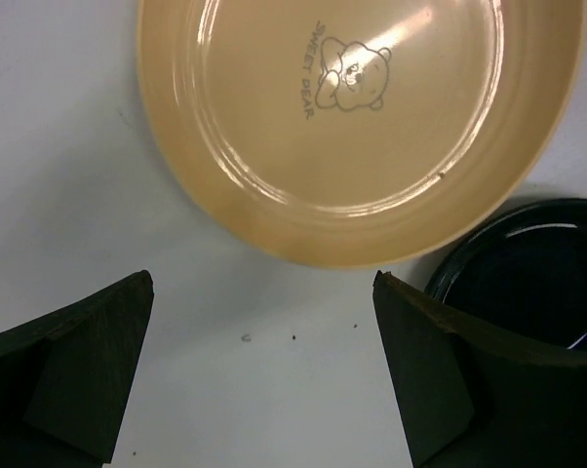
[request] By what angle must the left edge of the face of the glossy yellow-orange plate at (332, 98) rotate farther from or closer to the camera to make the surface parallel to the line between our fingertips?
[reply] turn it farther from the camera by 1 degree
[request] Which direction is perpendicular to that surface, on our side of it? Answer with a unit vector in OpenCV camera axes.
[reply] x=0.05, y=0.34, z=-0.94
